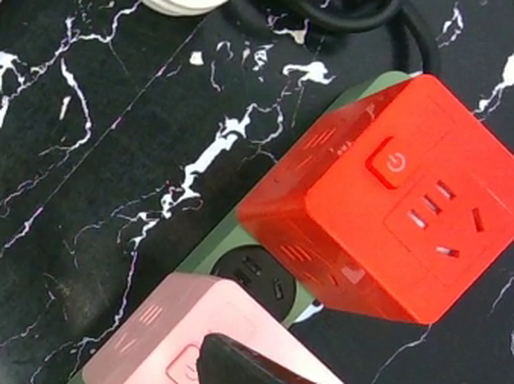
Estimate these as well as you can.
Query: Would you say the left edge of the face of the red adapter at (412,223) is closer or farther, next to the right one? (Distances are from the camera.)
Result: closer
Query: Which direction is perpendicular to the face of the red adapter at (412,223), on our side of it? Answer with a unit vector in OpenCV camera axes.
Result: (0.37, -0.09, -0.92)
